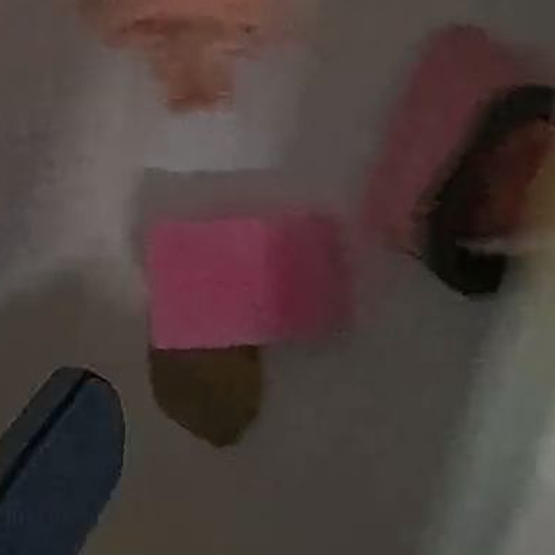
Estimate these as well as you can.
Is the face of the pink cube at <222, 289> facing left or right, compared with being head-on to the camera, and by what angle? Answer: Left by 27 degrees
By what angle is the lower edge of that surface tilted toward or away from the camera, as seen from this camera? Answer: Away from the camera by 5 degrees
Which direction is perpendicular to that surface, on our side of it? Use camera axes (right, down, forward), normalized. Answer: [-0.40, 0.06, -0.91]
